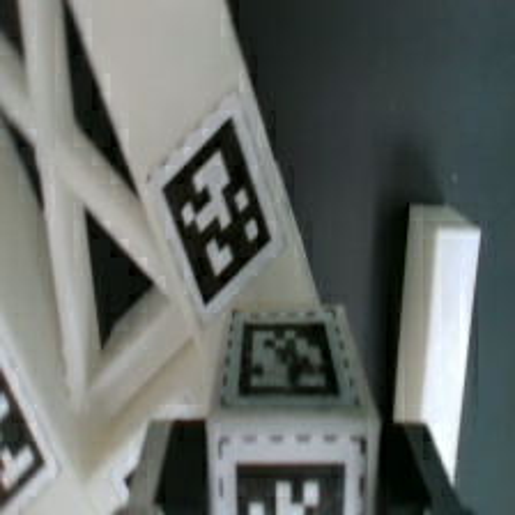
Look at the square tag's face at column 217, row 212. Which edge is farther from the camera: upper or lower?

lower

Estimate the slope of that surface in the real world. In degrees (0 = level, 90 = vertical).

0°

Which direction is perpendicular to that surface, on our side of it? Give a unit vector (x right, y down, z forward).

(0.02, 0.29, -0.96)

